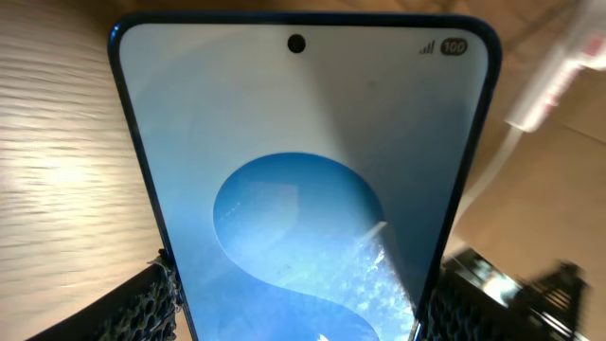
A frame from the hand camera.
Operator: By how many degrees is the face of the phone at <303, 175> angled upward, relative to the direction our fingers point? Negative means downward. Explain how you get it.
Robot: Normal (right, down, forward): x=-0.07, y=0.42, z=-0.91
Fingers: x=0.01, y=-0.44, z=0.90
Result: 1
